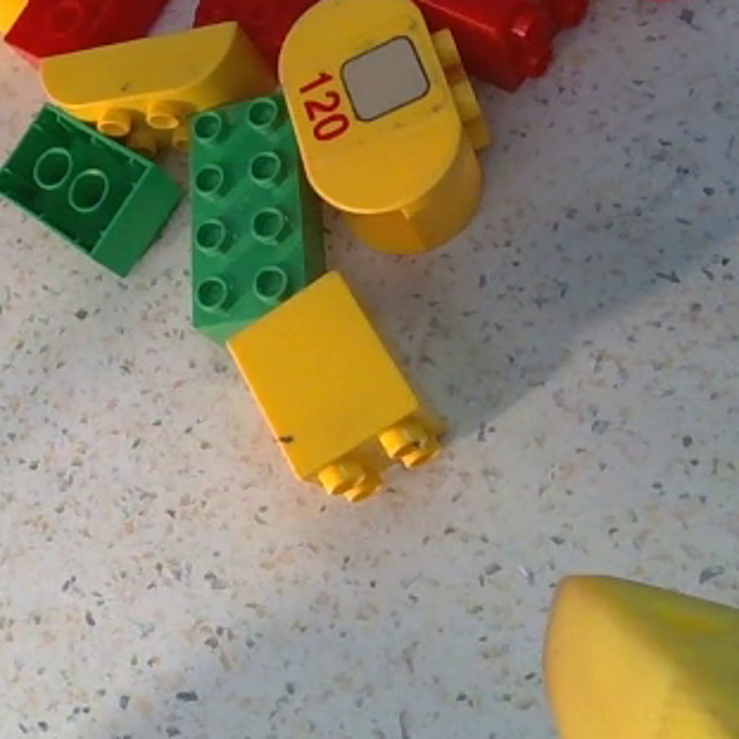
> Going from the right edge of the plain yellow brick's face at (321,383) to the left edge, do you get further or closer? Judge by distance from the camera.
Further.
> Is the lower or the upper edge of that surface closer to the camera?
The lower edge.
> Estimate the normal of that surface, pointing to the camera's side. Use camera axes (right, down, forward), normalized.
[-0.25, -0.22, -0.94]
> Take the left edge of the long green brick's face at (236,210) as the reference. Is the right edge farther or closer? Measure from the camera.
Closer.
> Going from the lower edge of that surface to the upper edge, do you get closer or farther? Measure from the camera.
Farther.
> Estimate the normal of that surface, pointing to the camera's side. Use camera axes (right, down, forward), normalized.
[-0.27, -0.22, -0.94]
